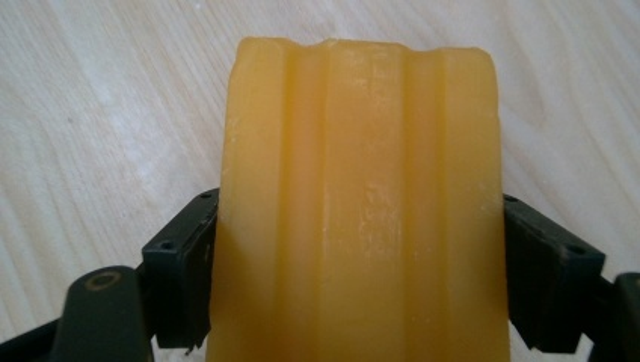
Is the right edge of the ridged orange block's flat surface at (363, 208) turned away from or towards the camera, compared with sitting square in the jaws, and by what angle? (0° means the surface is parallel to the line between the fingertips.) 0 degrees
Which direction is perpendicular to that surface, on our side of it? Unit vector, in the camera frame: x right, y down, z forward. [0.00, -0.16, -0.99]
